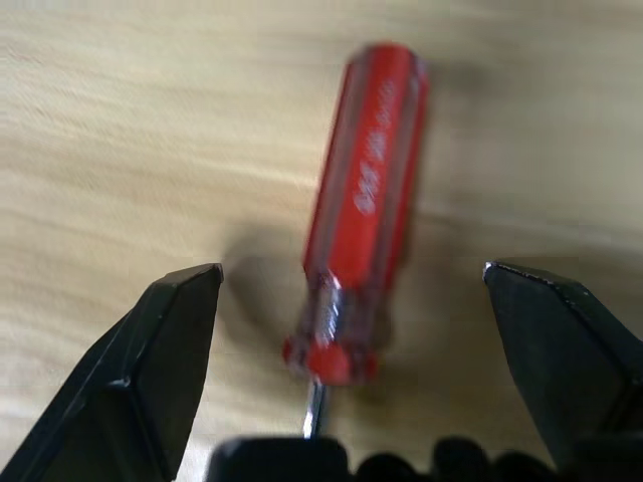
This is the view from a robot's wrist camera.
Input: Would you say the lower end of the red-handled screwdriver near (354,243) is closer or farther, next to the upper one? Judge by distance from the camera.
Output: Closer.
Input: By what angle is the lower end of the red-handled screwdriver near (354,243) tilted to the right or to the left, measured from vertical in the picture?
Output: To the left by 11 degrees.
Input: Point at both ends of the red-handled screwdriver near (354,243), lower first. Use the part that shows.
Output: (314,439) and (394,44)
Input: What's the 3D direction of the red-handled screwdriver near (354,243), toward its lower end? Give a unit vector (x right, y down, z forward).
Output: x=-0.21, y=0.97, z=-0.14
